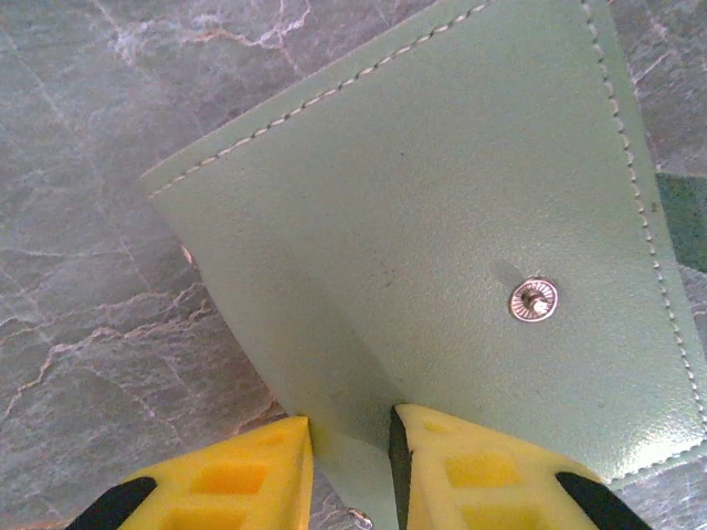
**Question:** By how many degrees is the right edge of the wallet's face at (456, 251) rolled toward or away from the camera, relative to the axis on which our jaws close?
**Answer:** 3° away from the camera

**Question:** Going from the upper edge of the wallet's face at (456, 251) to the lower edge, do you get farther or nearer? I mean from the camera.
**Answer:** Farther

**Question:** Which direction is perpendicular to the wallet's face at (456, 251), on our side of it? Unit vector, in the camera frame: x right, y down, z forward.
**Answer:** x=0.04, y=0.32, z=-0.95

